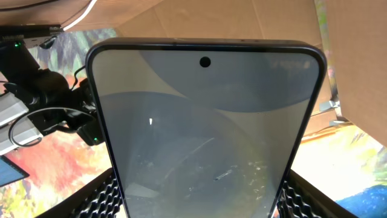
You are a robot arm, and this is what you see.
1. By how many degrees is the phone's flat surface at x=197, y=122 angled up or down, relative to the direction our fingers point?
Down by 3°
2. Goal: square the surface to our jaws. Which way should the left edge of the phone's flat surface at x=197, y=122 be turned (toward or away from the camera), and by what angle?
Turn it toward the camera by 1°
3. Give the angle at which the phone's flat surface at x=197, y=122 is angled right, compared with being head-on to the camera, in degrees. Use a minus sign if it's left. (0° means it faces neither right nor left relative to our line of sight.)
0
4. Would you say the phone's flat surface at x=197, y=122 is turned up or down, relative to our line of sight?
Down
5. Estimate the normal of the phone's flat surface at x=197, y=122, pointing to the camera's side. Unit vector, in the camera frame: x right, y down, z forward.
(-0.02, 0.49, -0.87)
